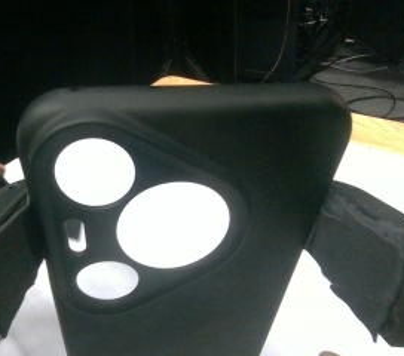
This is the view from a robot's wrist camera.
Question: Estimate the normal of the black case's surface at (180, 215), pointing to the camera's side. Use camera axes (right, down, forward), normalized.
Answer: [0.23, 0.45, -0.86]

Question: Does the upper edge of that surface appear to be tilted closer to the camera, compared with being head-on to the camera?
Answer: yes

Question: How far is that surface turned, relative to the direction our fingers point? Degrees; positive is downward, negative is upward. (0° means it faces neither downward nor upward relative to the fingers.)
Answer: 9

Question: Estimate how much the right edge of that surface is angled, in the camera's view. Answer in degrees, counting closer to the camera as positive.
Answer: -12

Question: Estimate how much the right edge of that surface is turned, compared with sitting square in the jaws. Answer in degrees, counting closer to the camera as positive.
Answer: -4

